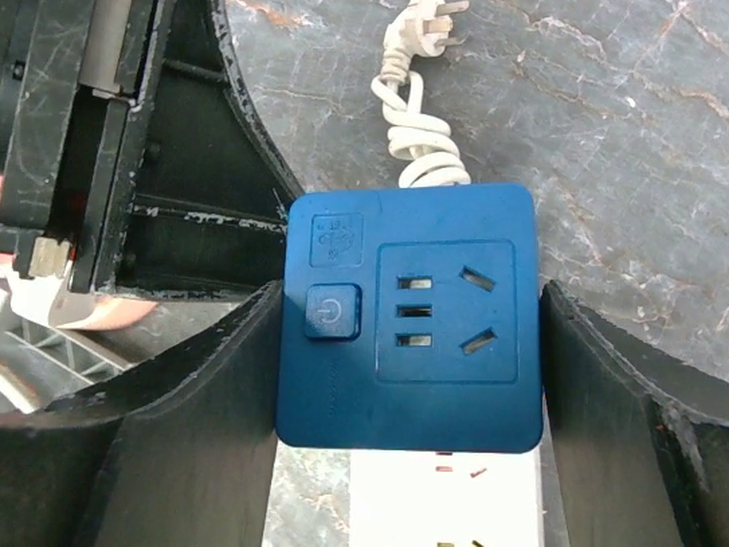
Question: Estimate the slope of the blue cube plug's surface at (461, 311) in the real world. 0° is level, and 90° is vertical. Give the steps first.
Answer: Normal (right, down, forward): (-0.24, -0.14, -0.96)
Up: (-0.37, -0.12, -0.92)
Result: 8 degrees

